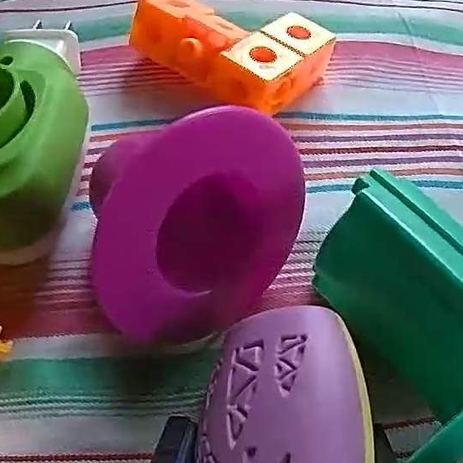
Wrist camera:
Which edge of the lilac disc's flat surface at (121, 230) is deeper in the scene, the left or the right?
right
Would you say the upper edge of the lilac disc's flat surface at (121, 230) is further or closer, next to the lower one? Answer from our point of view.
closer
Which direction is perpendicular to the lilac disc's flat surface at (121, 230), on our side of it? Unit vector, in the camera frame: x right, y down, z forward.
[0.61, 0.37, -0.70]
